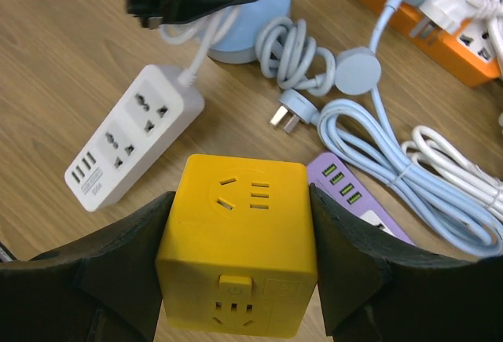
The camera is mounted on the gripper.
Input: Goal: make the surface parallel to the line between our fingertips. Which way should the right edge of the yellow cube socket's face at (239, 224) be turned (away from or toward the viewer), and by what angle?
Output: turn it 5 degrees toward the viewer
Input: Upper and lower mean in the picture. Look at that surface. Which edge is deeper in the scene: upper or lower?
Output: upper
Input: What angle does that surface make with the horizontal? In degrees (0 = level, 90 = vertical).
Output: 47 degrees
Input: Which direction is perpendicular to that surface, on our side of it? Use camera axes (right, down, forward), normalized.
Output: (0.07, -0.70, -0.71)
